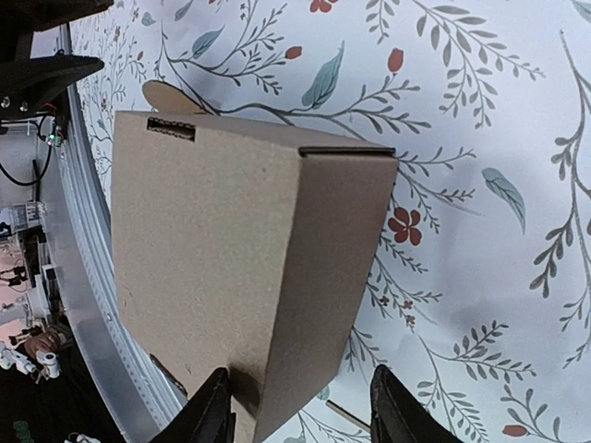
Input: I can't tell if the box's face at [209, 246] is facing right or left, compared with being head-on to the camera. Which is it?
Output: left
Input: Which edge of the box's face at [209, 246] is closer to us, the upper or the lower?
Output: upper
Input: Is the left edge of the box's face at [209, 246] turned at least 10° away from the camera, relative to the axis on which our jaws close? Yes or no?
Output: yes
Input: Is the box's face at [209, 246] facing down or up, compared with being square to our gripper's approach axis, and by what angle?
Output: up by 14°
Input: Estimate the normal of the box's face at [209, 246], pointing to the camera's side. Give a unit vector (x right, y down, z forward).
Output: [-0.57, 0.17, -0.81]
